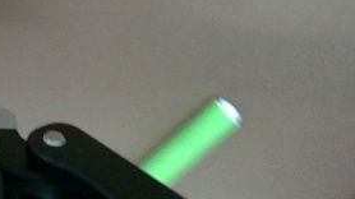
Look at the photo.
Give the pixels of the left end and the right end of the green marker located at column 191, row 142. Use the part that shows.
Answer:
column 148, row 177 and column 235, row 107
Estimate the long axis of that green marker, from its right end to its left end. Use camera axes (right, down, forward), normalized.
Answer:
[-0.75, 0.65, 0.09]
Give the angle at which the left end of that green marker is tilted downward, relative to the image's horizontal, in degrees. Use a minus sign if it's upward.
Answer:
39
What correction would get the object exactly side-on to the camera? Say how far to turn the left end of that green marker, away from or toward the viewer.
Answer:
Turn it toward the viewer by 7 deg.
